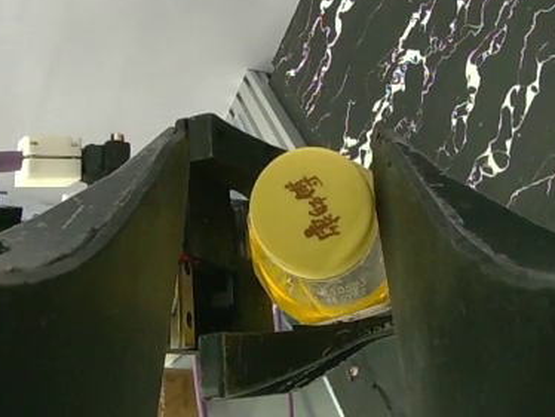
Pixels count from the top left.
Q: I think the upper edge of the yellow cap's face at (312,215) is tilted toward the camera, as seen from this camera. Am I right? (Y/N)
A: N
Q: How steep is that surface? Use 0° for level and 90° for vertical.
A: 54°
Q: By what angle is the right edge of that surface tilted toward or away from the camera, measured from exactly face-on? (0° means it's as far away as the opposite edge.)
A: toward by 2°
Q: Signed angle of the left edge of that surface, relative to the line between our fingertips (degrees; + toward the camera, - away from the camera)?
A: -4
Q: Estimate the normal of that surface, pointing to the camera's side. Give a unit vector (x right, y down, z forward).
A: [-0.09, -0.21, -0.97]
